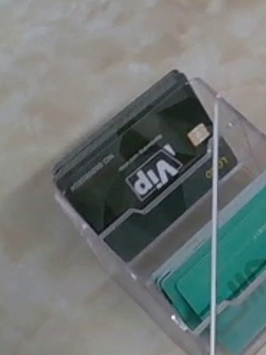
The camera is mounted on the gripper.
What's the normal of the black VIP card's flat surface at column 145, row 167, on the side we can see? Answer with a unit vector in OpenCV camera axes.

[0.34, 0.06, -0.94]

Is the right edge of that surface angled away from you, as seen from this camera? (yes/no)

Yes

